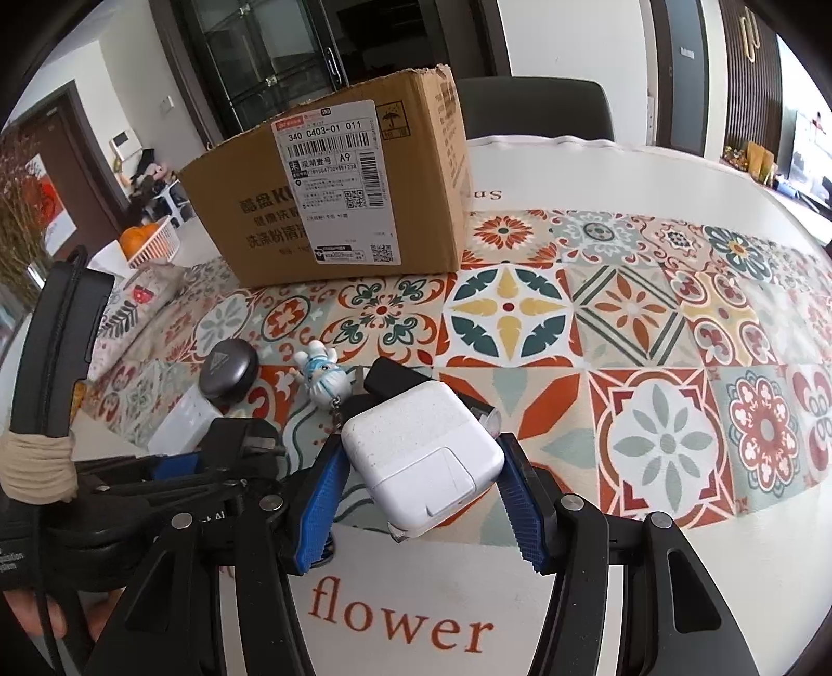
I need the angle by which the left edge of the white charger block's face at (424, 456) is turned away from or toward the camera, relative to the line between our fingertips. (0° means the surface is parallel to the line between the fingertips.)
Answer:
toward by 2°
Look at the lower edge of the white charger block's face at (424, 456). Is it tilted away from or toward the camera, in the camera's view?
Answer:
toward
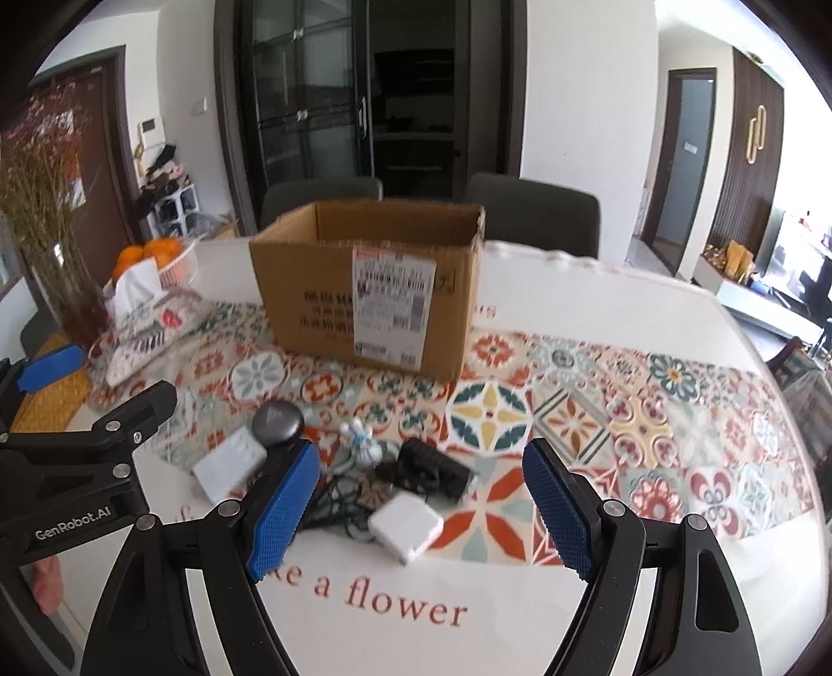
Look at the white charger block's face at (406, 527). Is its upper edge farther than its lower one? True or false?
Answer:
true
